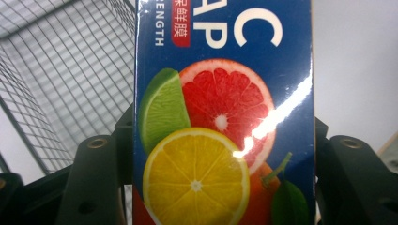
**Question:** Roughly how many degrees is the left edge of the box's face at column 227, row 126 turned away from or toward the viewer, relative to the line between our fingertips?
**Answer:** 1° toward.

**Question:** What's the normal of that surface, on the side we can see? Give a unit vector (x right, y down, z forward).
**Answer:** [0.01, -0.12, -0.99]

